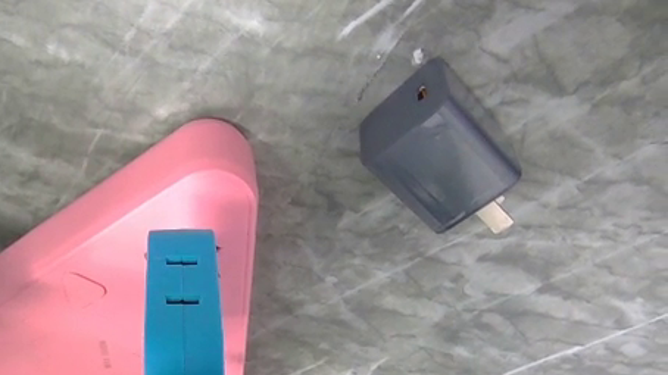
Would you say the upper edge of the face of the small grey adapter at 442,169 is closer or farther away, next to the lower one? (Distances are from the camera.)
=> Closer
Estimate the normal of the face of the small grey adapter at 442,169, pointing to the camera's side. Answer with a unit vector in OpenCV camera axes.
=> [0.01, 0.51, -0.86]
